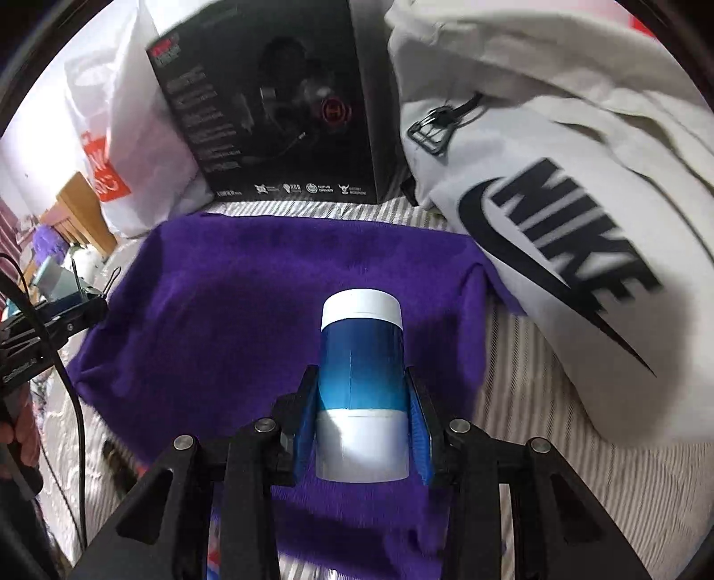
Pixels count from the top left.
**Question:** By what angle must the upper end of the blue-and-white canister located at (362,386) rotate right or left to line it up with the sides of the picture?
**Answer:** turn it right by 1 degree

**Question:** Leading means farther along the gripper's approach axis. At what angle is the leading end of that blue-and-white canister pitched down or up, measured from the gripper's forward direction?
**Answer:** up by 47 degrees

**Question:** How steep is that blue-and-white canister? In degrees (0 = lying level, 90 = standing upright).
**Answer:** 4 degrees

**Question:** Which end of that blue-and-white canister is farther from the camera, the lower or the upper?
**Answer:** the upper end

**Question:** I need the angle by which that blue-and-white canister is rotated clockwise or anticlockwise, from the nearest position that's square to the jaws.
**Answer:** anticlockwise by 1 degree

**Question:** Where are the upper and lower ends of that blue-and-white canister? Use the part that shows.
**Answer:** (361,288) and (364,482)

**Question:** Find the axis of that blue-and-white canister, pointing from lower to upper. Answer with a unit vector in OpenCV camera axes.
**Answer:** [-0.01, -0.86, 0.51]

